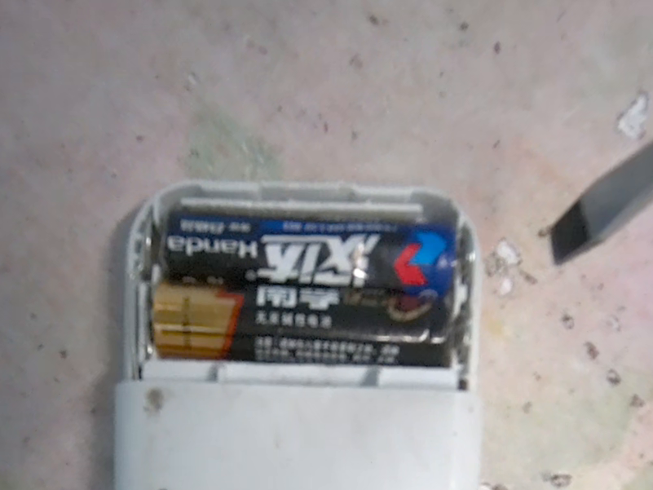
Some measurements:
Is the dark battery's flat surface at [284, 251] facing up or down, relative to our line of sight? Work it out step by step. Normal (right, down, forward): [0.03, -0.39, -0.92]
Result: Up.
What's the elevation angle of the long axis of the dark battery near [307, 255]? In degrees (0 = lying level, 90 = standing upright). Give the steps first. Ends: left [160, 248]; right [456, 261]
Axis, right to left (right, down, forward): [-1.00, -0.05, -0.01]
Up: [0.09, -0.36, -0.93]
Result: 4 degrees.
